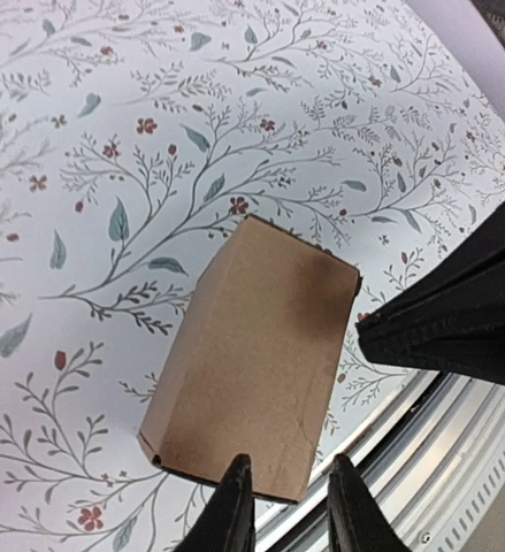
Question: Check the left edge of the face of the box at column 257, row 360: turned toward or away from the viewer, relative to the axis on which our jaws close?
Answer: Toward.

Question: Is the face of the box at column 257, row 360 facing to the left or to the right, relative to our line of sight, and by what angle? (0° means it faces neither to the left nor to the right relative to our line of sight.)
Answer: 20 deg right.

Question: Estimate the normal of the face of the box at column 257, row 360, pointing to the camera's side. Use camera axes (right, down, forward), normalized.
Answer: x=0.34, y=-0.29, z=-0.89

